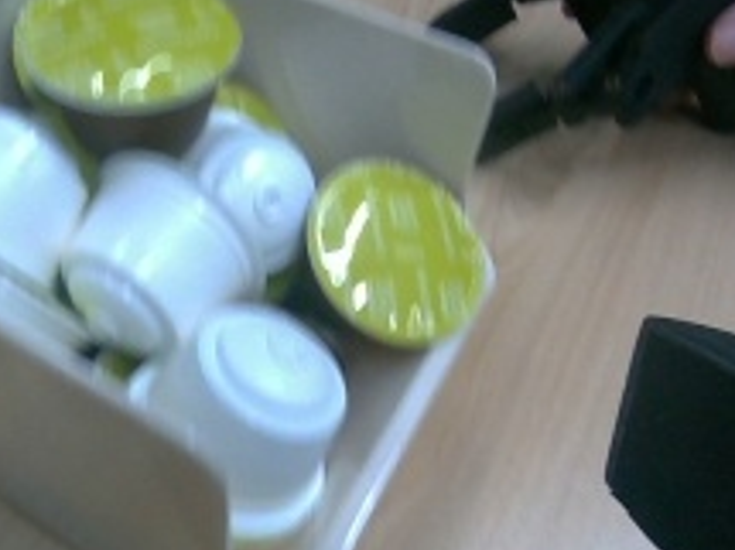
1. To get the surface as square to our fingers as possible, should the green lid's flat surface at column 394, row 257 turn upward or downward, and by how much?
turn it down by 40°
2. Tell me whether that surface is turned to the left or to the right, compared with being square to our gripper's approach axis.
right
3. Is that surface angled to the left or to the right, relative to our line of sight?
right
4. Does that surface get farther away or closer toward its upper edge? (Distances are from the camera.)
farther away
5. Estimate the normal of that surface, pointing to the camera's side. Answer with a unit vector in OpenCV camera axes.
[0.50, -0.39, -0.77]
